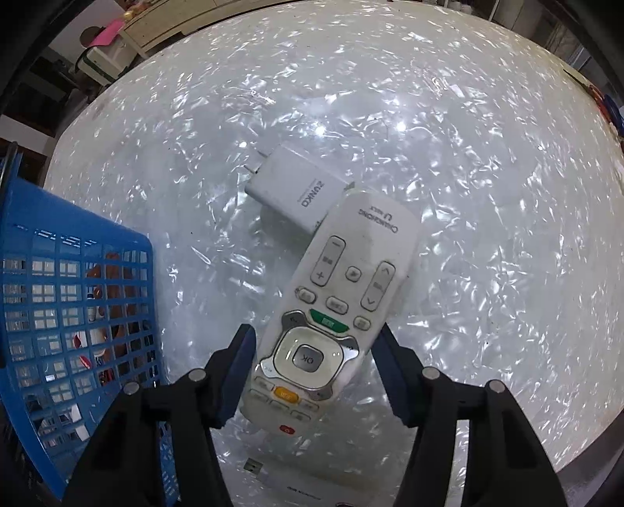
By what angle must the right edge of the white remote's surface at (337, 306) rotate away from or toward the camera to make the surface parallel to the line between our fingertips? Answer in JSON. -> {"turn": "away", "degrees": 5}
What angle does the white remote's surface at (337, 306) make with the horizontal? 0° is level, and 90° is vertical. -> 5 degrees
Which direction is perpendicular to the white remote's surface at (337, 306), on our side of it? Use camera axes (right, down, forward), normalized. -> x=-0.08, y=-0.15, z=-0.98
